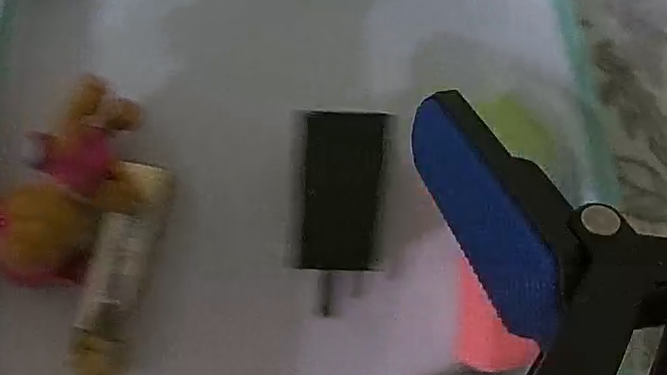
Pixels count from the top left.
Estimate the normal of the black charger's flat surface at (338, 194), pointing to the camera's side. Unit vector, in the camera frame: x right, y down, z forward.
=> (0.06, -0.08, -0.99)
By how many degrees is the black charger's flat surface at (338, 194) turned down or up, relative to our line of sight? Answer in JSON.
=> {"direction": "up", "degrees": 4}
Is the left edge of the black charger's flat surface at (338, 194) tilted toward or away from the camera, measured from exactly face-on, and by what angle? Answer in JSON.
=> {"direction": "toward", "degrees": 4}
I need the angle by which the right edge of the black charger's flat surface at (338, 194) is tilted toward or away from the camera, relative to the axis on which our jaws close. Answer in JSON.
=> {"direction": "toward", "degrees": 12}
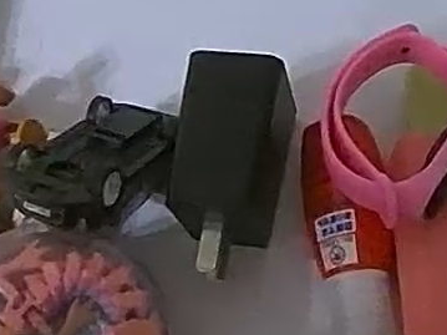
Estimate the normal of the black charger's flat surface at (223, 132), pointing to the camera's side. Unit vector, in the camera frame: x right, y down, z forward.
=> (-0.19, -0.33, -0.93)
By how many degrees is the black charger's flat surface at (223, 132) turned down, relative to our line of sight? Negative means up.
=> -22
